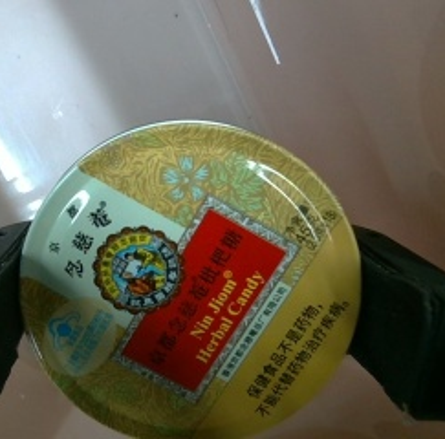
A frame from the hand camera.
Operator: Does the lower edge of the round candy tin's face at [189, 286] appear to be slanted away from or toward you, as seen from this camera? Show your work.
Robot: Normal (right, down, forward): [0.14, 0.17, -0.98]
Result: Away from me
